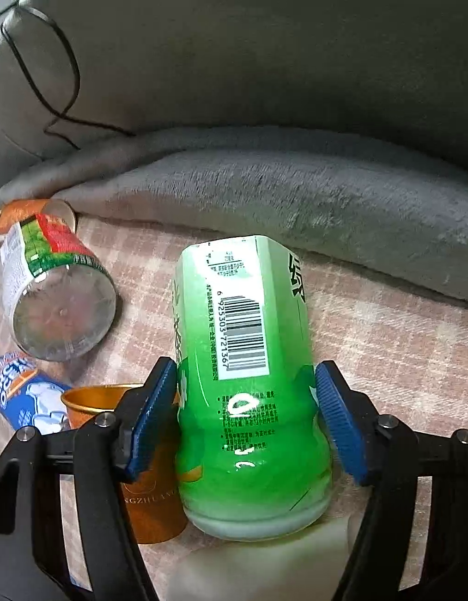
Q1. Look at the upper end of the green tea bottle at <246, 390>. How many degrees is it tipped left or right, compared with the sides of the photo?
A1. Left by 5°

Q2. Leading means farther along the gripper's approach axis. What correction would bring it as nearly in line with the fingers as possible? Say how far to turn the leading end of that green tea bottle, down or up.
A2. Turn it down by 54°

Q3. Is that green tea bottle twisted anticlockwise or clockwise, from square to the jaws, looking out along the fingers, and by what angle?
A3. Anticlockwise by 6°

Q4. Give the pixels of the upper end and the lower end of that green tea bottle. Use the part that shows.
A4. <234, 237> and <259, 539>

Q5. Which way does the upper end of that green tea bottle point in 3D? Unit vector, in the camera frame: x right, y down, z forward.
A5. x=-0.07, y=-0.94, z=0.34

